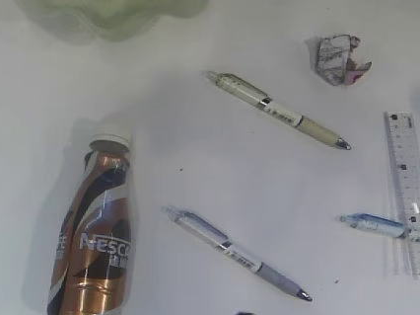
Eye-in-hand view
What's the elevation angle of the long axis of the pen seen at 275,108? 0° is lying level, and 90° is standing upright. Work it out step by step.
Ends: left 205,69; right 349,150
Axis, right to left (right, down, forward): [-0.85, -0.49, -0.16]
Up: [0.32, -0.23, -0.92]
Result: 1 degree

